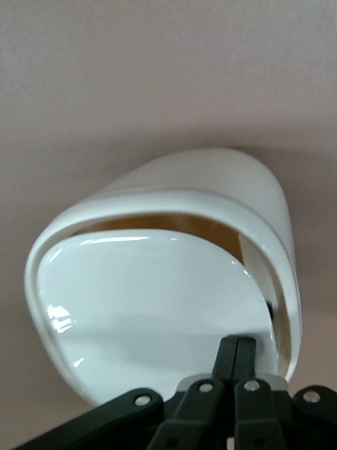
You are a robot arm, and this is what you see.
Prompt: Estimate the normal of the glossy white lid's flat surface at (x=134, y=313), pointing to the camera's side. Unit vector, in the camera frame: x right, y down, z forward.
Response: (-0.36, 0.38, -0.85)

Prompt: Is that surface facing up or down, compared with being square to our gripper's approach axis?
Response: down

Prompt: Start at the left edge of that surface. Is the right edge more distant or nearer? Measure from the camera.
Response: nearer

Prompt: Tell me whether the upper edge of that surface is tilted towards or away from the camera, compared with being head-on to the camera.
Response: towards

